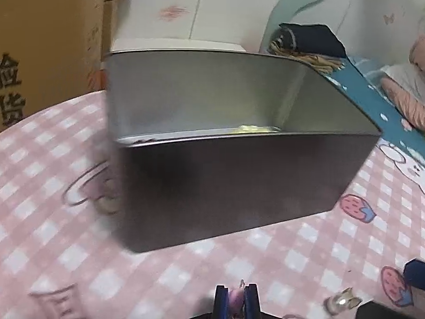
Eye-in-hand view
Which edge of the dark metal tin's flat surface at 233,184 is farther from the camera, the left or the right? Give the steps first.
Normal (right, down, forward): (0.34, 0.65, -0.68)
Result: right
